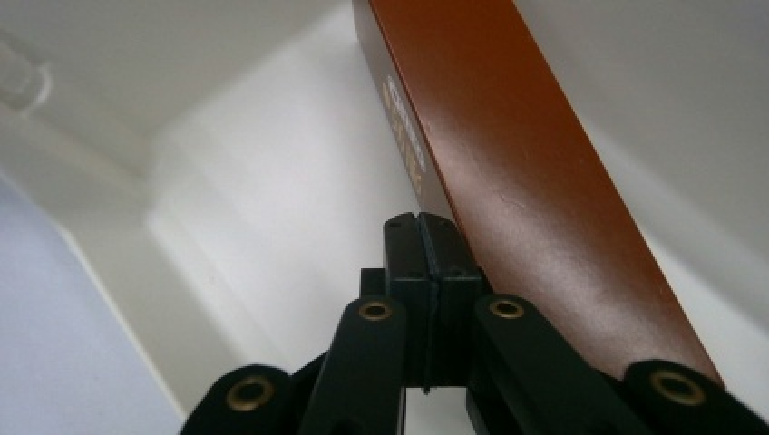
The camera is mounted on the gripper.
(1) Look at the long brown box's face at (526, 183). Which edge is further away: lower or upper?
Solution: upper
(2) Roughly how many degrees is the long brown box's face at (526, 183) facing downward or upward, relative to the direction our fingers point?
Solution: up by 36°
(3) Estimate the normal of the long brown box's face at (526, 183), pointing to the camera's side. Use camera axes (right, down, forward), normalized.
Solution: [-0.07, -0.31, -0.95]
